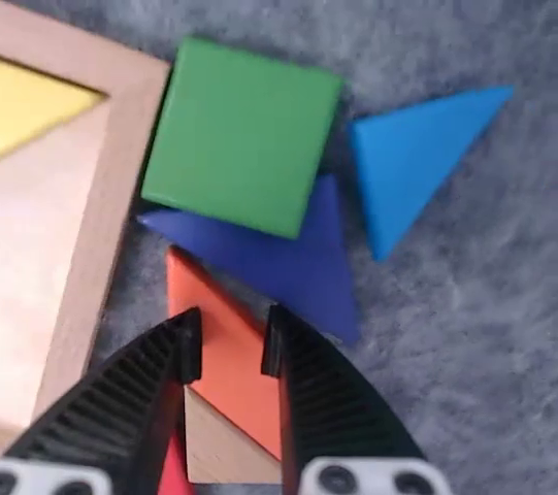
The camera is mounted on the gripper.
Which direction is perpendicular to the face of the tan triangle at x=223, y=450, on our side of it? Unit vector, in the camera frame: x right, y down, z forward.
[0.09, 0.37, -0.93]

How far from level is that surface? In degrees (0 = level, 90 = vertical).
1 degree

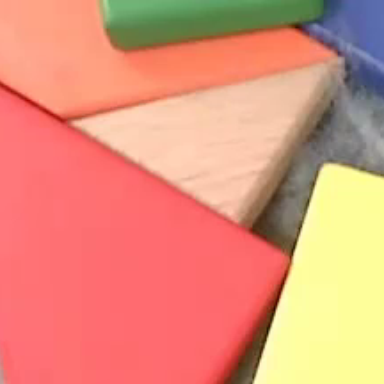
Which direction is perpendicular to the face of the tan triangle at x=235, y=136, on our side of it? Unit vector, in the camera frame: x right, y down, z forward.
[-0.27, -0.35, -0.90]

